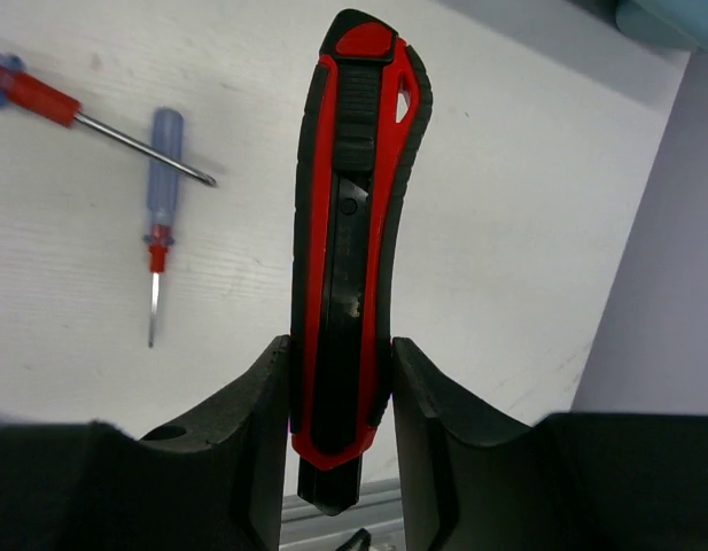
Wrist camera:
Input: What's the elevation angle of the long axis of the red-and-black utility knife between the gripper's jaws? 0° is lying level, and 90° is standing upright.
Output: 8°.
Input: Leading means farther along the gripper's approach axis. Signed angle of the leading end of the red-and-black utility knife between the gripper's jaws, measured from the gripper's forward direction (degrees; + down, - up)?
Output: -48
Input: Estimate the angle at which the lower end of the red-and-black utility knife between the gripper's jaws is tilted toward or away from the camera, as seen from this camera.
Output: 6° away from the camera.
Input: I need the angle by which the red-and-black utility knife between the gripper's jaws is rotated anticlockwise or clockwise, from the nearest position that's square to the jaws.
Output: 8° clockwise.
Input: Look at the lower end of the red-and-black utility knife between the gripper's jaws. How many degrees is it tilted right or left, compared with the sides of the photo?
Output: 6° left.
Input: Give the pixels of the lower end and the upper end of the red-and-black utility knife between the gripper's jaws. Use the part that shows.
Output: x=321, y=513 and x=371, y=11
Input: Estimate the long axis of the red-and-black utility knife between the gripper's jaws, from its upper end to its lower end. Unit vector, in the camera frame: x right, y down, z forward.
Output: x=-0.10, y=0.99, z=0.10
